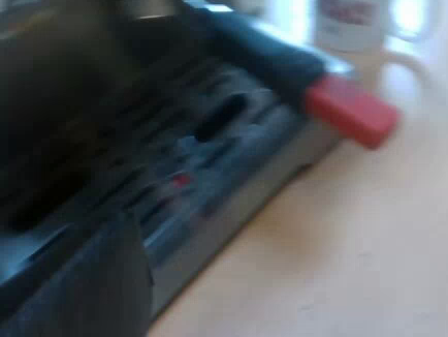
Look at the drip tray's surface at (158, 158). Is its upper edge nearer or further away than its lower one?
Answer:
Further away.
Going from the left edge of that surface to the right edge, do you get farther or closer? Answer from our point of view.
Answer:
Closer.
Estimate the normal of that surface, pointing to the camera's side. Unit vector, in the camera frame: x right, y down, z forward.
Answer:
x=-0.07, y=-0.62, z=-0.78
